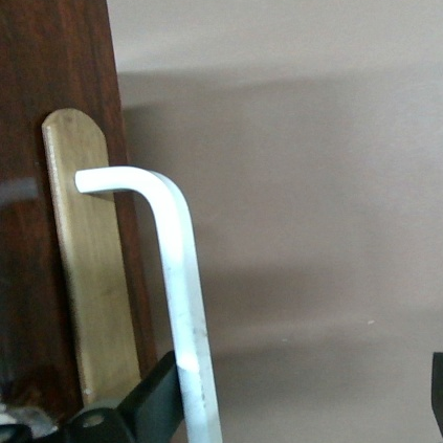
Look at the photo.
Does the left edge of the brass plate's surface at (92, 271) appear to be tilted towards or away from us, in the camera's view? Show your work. Normal (right, down, forward): (0.83, -0.17, -0.53)
Result: towards
